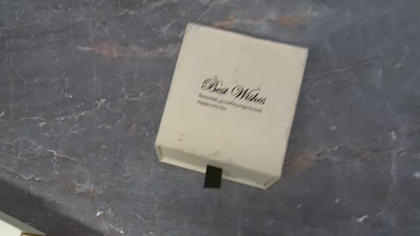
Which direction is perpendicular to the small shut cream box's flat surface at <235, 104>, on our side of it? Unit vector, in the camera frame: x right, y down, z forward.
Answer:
(0.07, -0.38, -0.92)
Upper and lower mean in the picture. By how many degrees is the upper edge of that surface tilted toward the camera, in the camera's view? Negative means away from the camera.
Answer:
-24
